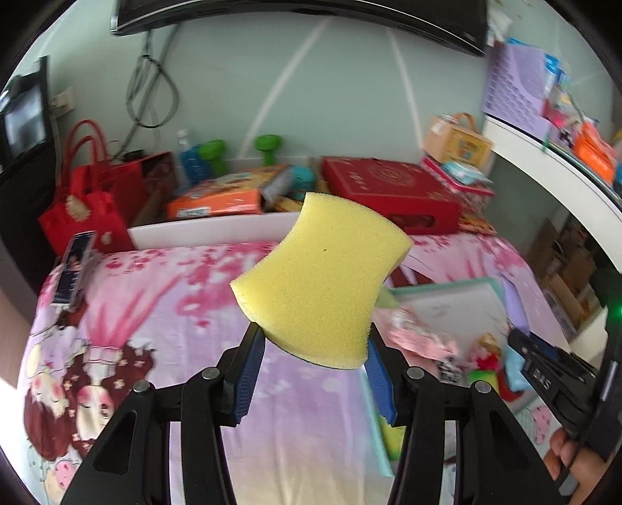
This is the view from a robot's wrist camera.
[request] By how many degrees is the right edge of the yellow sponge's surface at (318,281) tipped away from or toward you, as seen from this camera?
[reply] away from me by 7°
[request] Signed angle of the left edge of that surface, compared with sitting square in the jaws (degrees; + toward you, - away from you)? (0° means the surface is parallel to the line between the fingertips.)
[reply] 4
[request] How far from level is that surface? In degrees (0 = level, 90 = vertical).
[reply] 14°
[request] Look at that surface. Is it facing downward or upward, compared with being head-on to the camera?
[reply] upward
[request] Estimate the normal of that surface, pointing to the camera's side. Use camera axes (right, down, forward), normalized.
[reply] [0.09, -0.54, -0.83]
